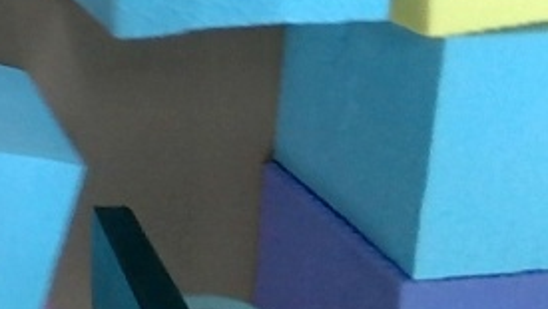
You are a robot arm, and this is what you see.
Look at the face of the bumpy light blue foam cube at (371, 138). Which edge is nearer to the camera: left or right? right
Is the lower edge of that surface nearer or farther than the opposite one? farther
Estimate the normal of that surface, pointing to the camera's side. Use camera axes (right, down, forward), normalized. [-0.84, 0.17, -0.51]
